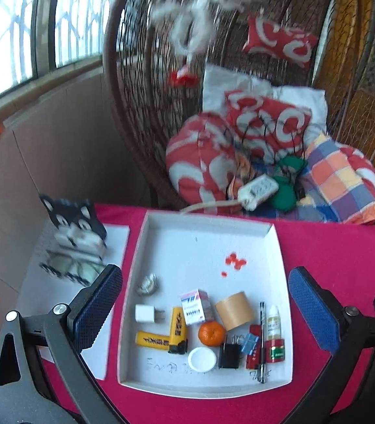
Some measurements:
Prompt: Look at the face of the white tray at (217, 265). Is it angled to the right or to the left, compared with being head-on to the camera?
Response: right

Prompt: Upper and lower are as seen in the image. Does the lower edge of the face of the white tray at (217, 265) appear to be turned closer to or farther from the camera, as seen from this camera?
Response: closer

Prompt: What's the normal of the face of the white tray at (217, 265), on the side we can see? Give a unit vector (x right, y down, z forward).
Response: [0.08, -0.64, -0.77]

